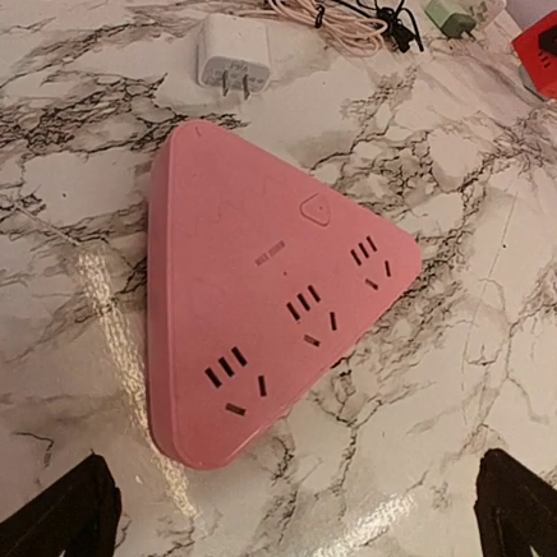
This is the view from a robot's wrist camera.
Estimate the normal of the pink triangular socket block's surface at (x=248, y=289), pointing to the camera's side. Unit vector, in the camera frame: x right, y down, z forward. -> (0.48, -0.19, -0.86)
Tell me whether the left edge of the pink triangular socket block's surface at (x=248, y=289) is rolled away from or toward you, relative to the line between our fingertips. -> toward
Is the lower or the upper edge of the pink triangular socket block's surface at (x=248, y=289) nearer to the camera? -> lower
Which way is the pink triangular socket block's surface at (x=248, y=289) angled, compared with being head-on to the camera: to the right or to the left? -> right
